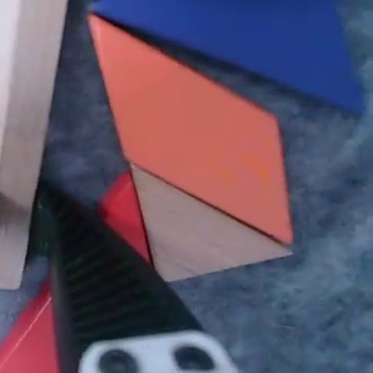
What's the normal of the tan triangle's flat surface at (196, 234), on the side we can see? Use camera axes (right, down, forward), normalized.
[0.21, 0.45, -0.87]

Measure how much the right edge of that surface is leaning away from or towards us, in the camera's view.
15 degrees away

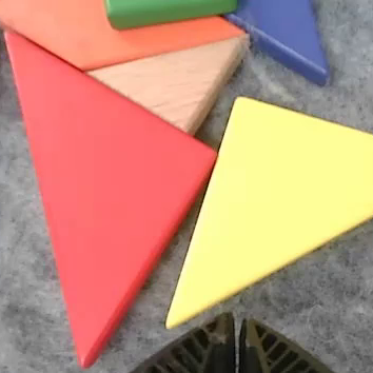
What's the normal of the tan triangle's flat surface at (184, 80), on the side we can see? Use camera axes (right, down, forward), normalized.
[-0.22, -0.21, -0.95]

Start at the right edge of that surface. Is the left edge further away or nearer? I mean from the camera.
further away

